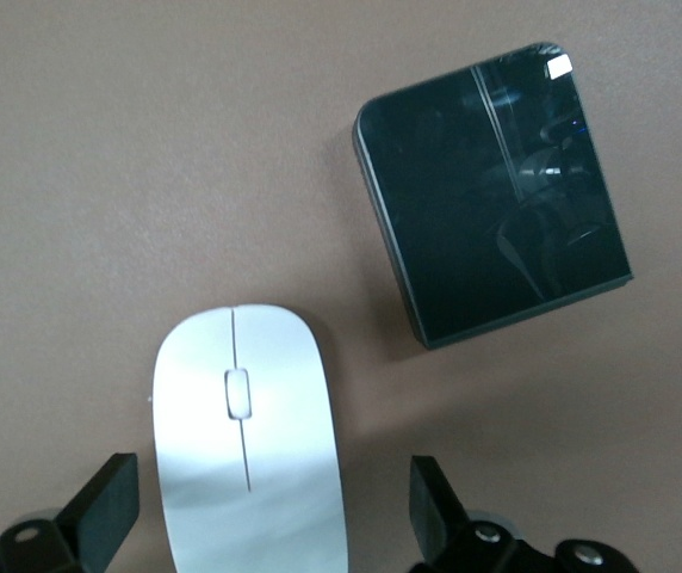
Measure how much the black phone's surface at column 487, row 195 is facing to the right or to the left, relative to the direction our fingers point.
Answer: 0 deg.
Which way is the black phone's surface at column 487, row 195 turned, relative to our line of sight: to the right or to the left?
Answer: To the right.
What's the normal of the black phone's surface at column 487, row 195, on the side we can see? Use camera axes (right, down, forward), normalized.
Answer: (0.08, 0.05, -1.00)
